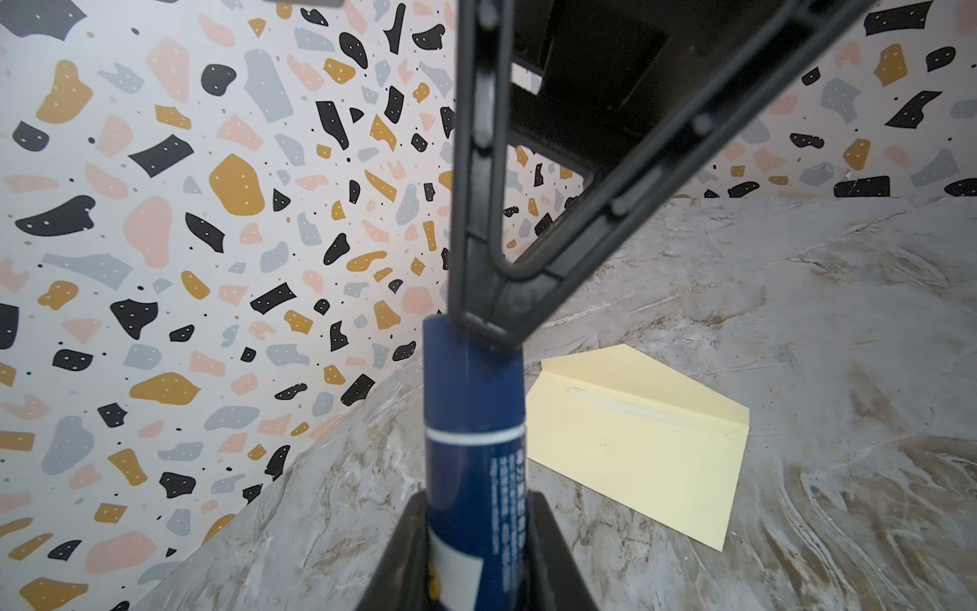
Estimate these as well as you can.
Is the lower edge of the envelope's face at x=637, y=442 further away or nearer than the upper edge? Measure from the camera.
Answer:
Nearer.
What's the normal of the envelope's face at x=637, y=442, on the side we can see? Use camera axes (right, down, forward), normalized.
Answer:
(-0.37, -0.76, -0.53)
